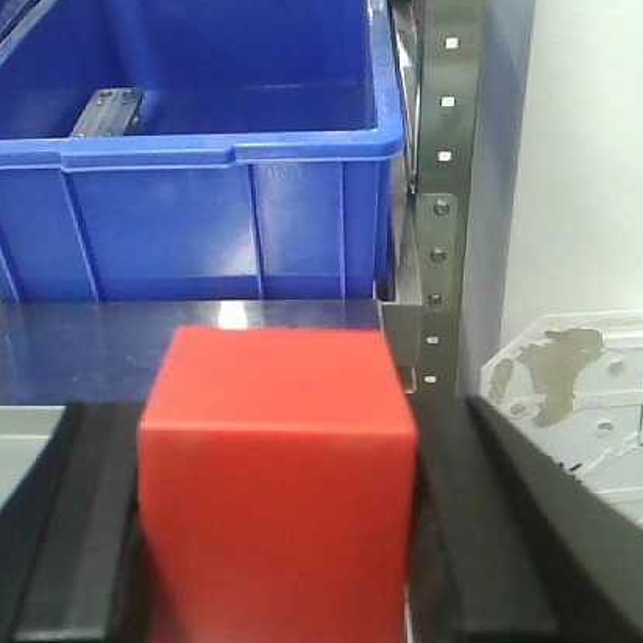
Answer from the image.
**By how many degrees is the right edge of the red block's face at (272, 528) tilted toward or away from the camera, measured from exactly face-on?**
5° away

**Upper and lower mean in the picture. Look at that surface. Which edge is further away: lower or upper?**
Lower

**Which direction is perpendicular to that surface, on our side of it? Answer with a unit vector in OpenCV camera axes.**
[0.12, 0.49, -0.87]

